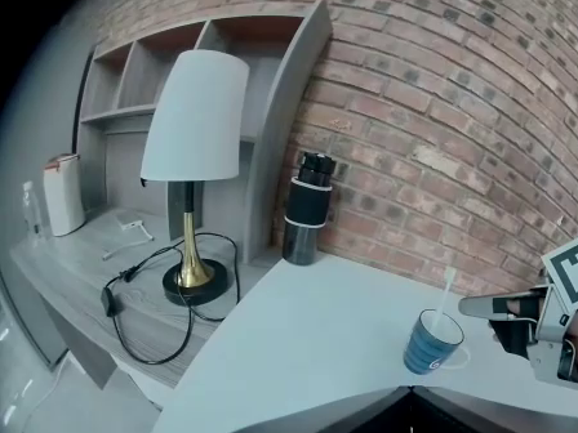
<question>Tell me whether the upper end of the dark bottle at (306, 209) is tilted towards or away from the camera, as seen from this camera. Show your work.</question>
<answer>Ends: upper (321, 153); lower (295, 264)
Axis, lower to upper (right, down, forward): (0.18, -0.95, -0.27)
Result: Towards the camera</answer>
